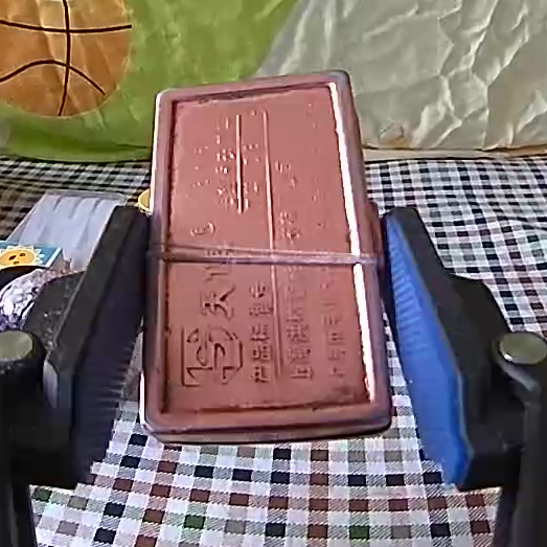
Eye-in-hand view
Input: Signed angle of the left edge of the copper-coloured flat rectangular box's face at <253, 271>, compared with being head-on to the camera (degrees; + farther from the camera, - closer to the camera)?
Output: 7
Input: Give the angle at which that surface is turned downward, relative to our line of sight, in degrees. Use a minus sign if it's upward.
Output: -20
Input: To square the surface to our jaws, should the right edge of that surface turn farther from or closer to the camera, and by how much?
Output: turn it 7 degrees farther from the camera
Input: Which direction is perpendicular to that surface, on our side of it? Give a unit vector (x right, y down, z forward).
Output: x=-0.09, y=-0.34, z=-0.94
